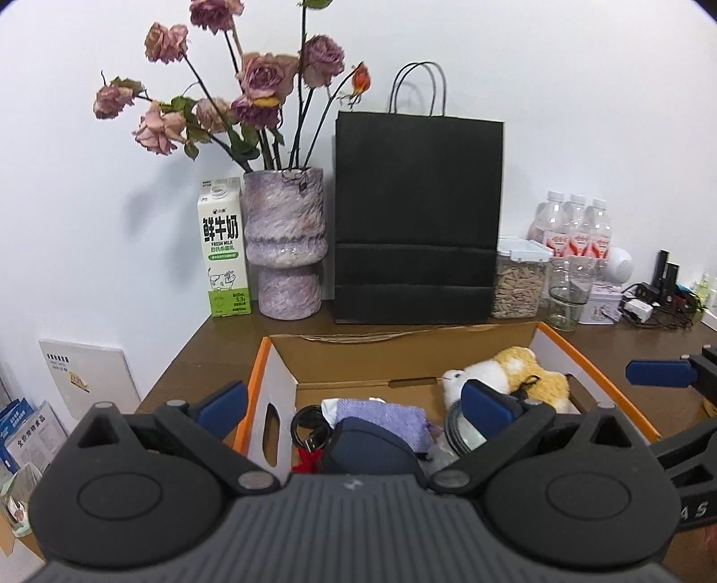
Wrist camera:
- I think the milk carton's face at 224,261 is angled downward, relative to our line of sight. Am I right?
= Yes.
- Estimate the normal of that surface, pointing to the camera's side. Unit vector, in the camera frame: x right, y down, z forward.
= x=0.24, y=0.33, z=-0.91
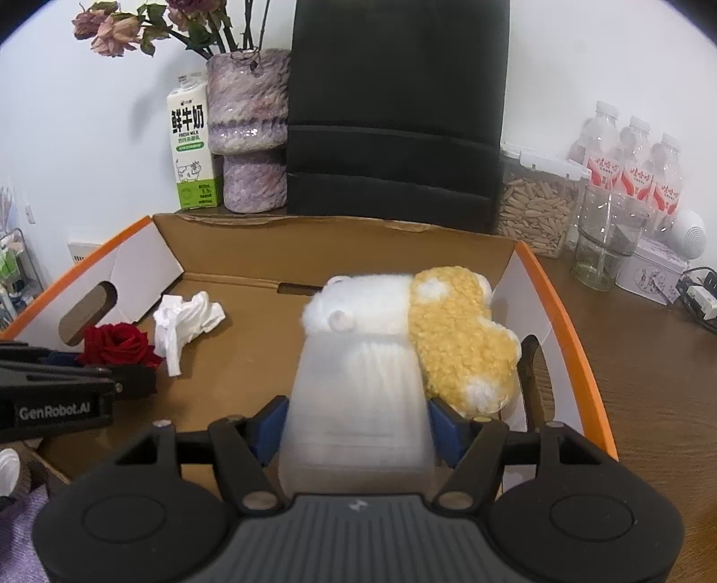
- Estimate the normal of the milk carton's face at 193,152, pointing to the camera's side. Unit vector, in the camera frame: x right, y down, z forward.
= x=-0.02, y=0.53, z=-0.85
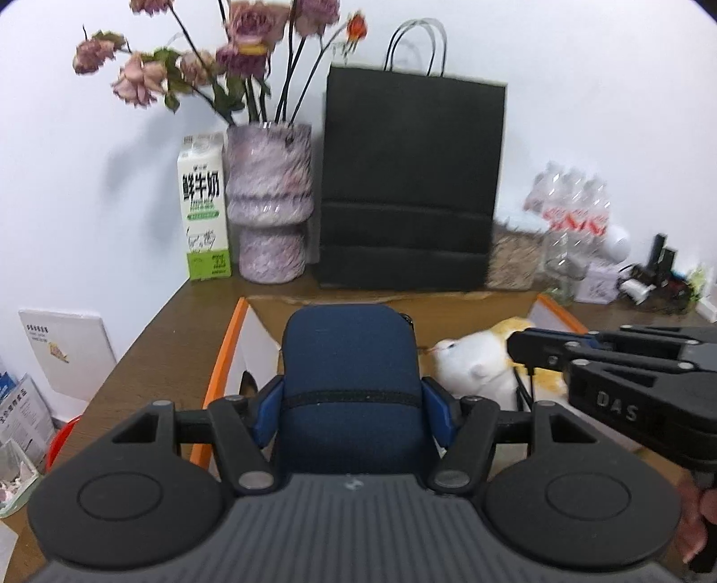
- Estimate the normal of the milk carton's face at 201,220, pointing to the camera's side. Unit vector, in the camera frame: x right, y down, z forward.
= x=0.27, y=0.42, z=-0.86
